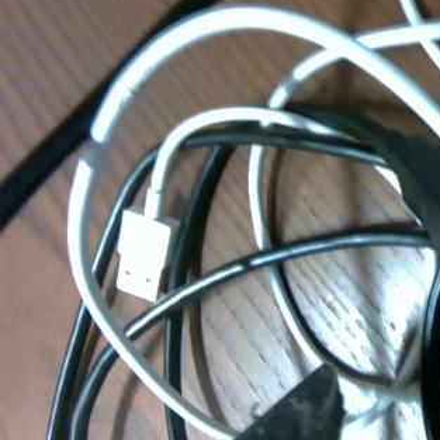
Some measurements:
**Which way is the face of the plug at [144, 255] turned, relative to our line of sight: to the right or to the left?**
Left

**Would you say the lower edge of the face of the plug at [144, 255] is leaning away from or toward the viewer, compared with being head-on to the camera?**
Away

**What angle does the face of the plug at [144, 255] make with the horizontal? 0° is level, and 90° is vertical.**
13 deg

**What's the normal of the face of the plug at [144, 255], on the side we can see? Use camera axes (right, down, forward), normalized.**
(-0.61, 0.19, -0.77)

